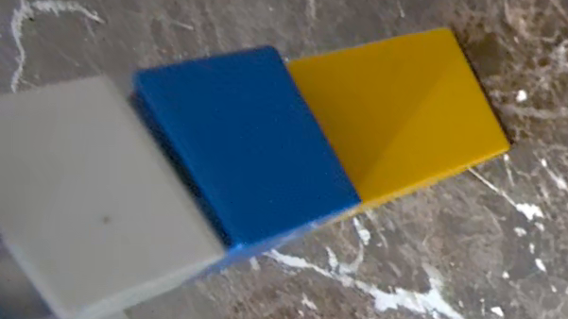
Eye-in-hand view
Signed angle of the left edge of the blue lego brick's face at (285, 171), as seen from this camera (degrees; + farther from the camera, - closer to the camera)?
-24
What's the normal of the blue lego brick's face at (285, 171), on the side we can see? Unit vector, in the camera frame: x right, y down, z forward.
x=0.40, y=-0.21, z=-0.89
